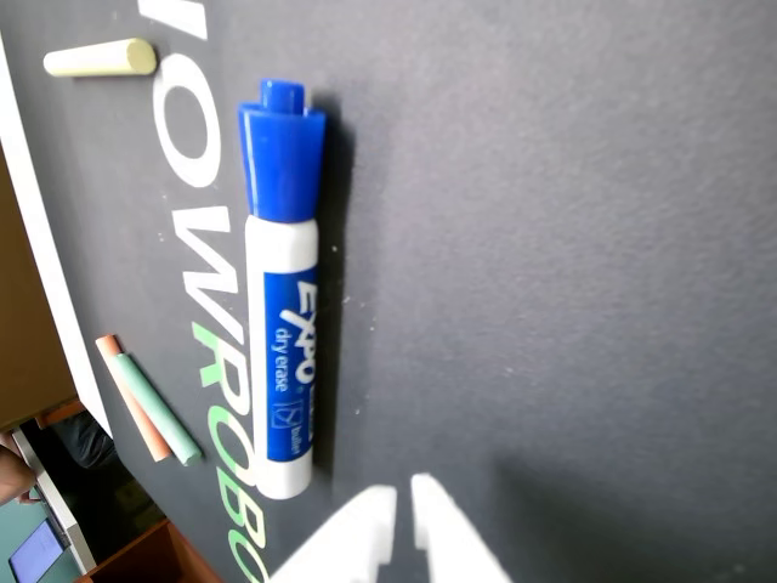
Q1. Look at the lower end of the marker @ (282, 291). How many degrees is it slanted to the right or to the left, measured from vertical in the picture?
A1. Right by 1 deg.

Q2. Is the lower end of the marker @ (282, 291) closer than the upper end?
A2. No.

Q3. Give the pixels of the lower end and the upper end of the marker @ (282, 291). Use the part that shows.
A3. (285, 498) and (278, 80)

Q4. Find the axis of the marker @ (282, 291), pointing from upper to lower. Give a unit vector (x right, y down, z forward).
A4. [-0.10, 0.88, 0.46]

